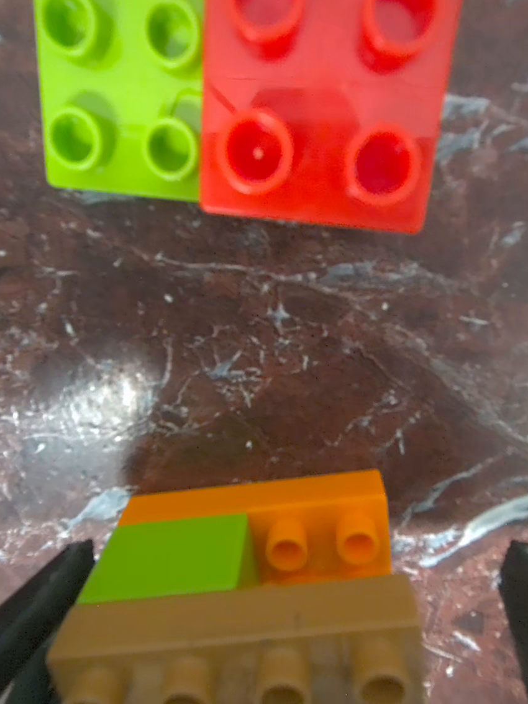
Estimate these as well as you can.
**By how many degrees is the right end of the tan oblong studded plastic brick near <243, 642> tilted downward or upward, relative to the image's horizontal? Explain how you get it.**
Ends: right <421, 636>; left <49, 648>
Result: Upward by 2 degrees

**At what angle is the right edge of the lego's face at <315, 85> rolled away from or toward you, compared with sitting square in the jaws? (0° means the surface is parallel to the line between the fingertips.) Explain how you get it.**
Normal (right, down, forward): (-0.11, 0.37, -0.92)
Line between the fingertips: (1.00, 0.01, -0.08)
Result: Toward me by 2 degrees

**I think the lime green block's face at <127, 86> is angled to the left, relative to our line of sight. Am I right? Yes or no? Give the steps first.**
Normal (right, down, forward): (-0.13, 0.38, -0.92)
Result: Yes

